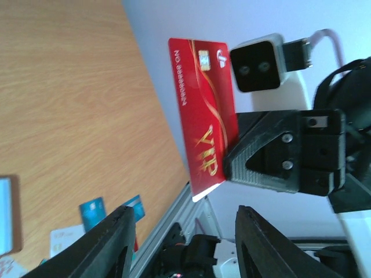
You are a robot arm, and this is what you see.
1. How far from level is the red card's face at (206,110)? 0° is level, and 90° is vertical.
20°.
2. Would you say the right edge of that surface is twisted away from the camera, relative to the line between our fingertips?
Yes.
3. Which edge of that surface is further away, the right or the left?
Right.
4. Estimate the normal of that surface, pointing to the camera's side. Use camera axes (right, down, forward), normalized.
(0.72, 0.03, -0.69)
